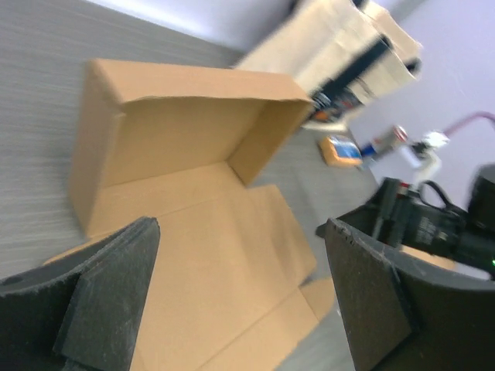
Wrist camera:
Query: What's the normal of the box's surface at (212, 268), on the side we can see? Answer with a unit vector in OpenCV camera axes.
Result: x=0.56, y=-0.46, z=-0.69
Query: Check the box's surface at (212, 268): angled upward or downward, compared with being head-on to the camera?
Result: Upward
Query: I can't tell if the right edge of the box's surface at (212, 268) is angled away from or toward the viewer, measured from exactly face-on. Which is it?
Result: Away from the viewer
